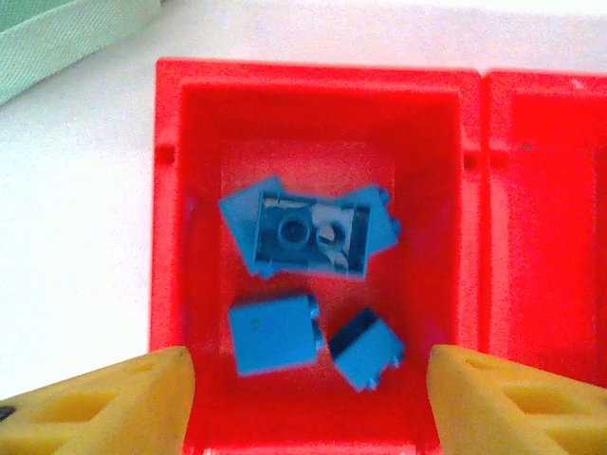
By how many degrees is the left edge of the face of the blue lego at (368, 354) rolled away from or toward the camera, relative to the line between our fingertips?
4° toward
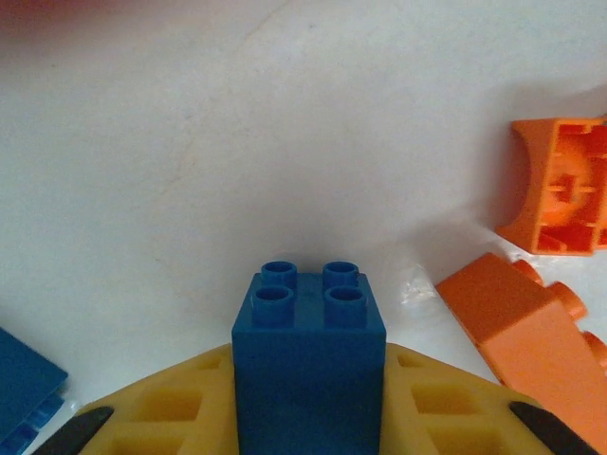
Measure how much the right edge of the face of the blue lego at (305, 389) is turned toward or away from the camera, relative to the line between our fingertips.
1° toward
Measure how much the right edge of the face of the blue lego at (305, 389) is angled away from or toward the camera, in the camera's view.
1° toward
